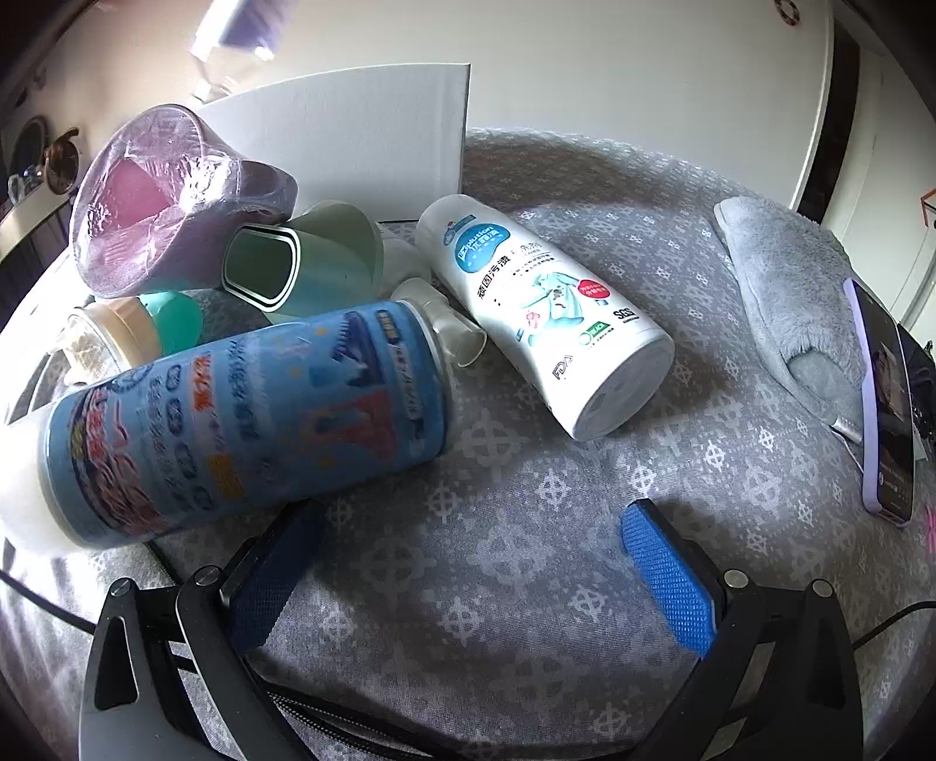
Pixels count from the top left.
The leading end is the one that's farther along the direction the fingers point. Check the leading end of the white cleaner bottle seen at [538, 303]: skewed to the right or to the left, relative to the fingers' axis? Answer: To the left
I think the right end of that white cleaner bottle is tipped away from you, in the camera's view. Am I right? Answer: No
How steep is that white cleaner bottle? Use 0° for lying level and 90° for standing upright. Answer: 2°
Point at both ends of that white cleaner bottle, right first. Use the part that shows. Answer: [638, 409] and [429, 206]
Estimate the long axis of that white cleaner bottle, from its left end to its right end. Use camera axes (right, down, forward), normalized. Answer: x=0.45, y=0.68, z=-0.58
